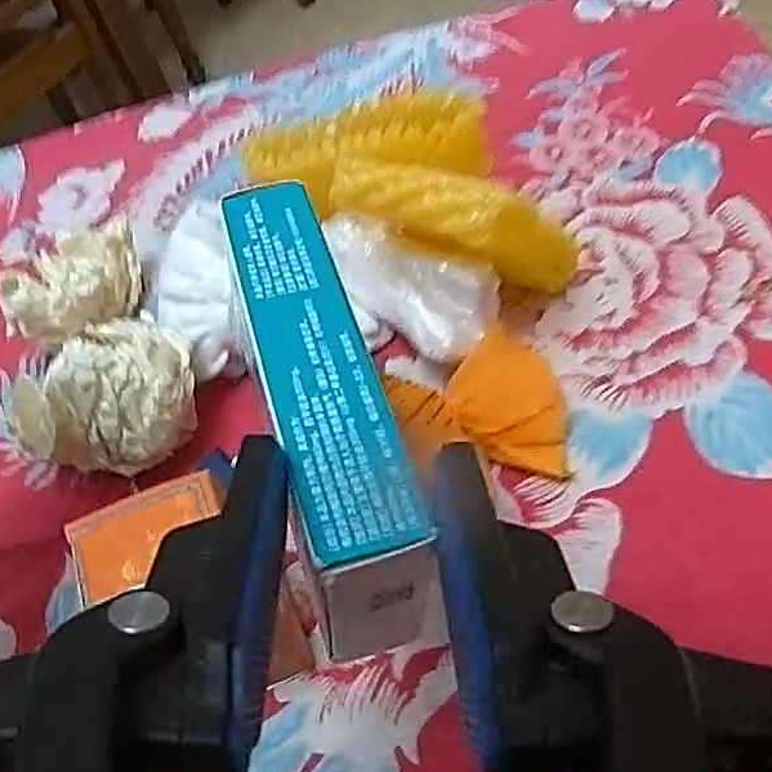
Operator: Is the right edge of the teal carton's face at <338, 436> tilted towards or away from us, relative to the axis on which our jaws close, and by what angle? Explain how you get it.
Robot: Normal (right, down, forward): x=-0.01, y=-0.64, z=-0.77
Line between the fingertips: x=1.00, y=0.00, z=0.04
Result: Towards by 2°
